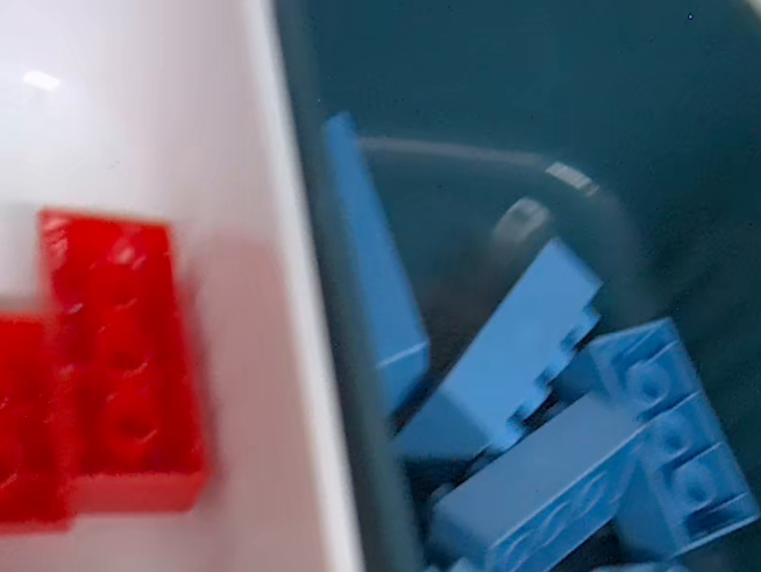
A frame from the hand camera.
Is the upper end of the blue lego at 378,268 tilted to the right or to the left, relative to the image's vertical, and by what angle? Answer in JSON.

{"direction": "left", "degrees": 15}

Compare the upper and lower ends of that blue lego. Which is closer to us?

Lower.

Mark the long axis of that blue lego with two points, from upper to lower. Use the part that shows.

336,115 and 415,404

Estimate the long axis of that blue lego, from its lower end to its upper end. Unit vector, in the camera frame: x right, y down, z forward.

(-0.29, -0.84, 0.46)

